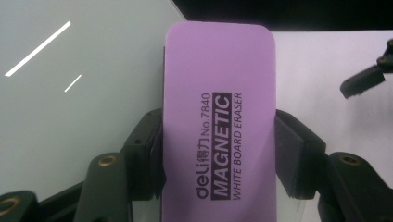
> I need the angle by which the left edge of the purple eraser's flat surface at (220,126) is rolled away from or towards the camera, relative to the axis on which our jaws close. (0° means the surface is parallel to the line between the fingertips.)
Towards by 5 degrees
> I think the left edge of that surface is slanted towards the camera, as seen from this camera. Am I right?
Yes
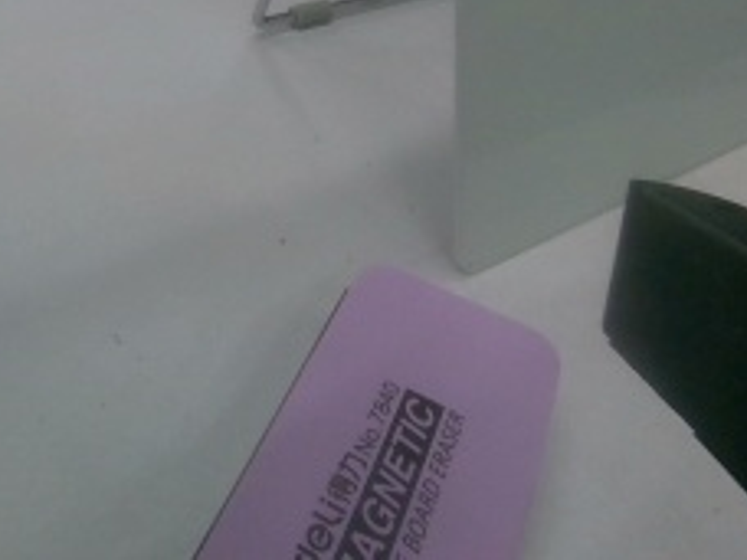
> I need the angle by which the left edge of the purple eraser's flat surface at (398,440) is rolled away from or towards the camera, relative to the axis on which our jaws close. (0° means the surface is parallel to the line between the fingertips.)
Towards by 5 degrees
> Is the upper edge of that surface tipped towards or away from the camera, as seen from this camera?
Away
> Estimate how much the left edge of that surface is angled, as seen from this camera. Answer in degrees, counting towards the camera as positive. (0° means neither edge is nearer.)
17
